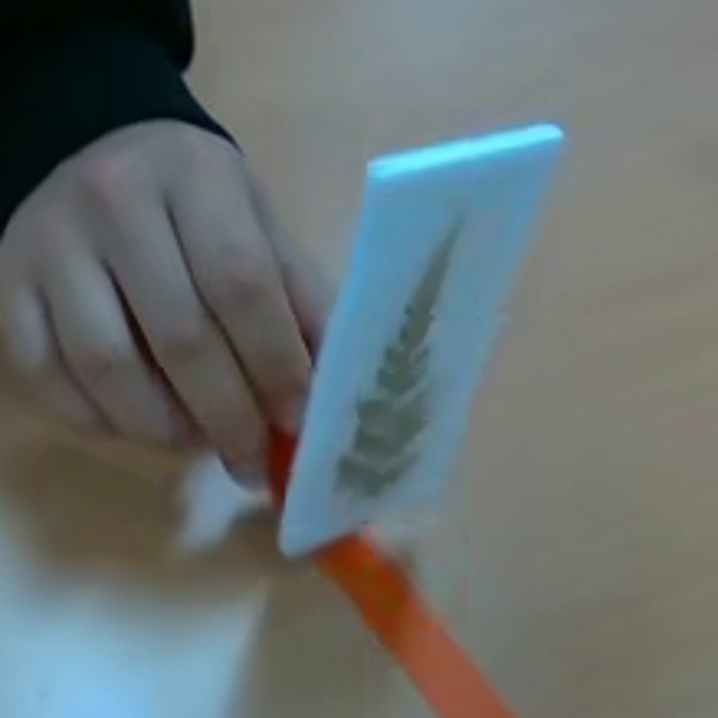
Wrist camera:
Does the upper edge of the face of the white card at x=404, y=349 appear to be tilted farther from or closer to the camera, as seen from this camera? Closer
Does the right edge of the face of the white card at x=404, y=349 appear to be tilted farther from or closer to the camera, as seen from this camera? Farther
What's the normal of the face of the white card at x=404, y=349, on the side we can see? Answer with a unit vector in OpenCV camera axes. x=0.56, y=0.58, z=-0.58
